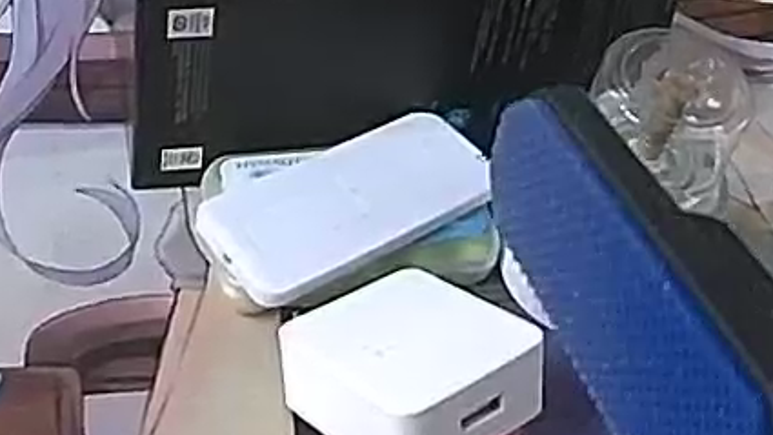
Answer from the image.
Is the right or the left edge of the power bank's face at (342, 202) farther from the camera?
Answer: right
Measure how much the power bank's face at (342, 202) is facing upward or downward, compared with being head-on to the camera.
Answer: up by 43 deg
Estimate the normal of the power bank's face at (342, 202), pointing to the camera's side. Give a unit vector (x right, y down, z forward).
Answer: (0.15, -0.67, -0.72)
